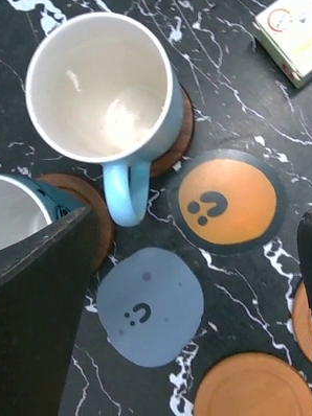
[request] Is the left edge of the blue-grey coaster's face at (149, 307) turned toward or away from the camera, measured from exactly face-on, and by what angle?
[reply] away by 13 deg
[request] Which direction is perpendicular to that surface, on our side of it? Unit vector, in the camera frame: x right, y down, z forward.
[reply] (-0.21, 0.02, -0.98)
